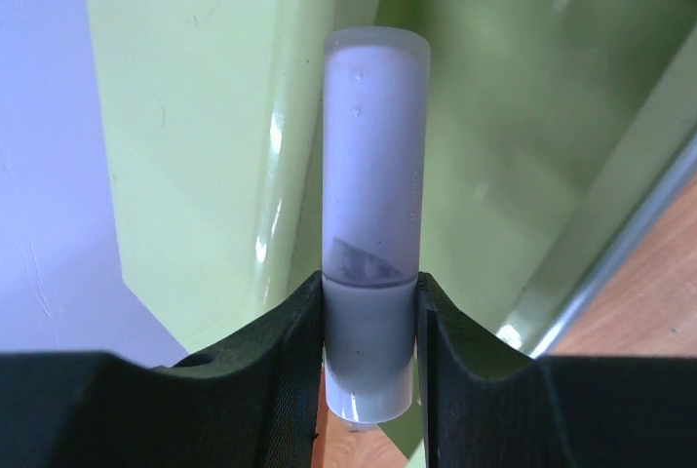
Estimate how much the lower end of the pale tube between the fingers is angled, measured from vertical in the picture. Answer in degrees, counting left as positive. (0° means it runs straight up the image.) 2
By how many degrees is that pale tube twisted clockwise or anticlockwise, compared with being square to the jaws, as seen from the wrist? 3° clockwise
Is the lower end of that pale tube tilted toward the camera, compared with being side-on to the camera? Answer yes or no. no
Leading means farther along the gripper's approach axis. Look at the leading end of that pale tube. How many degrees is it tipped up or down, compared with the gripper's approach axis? 51° up
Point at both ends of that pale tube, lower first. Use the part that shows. (367, 422) and (379, 27)
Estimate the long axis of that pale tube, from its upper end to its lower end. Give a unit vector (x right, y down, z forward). x=-0.02, y=0.98, z=0.19
